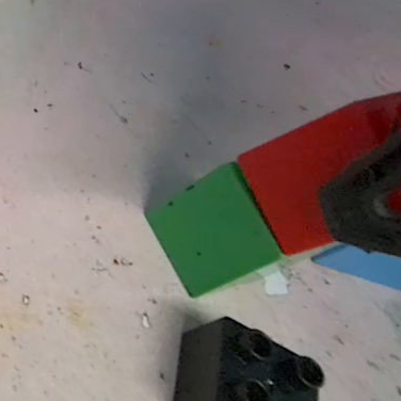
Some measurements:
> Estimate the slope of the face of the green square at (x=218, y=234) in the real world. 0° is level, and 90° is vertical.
87 deg.
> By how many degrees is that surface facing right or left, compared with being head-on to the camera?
Left by 42 deg.
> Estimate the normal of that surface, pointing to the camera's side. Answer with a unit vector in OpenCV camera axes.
(-0.65, 0.28, -0.71)
